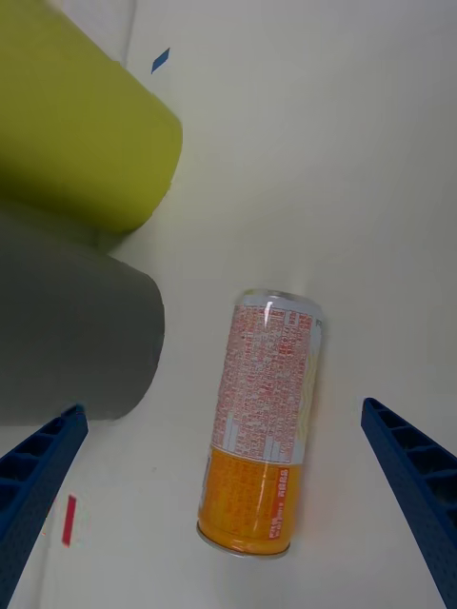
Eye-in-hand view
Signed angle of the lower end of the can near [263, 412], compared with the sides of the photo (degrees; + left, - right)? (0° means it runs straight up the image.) 10
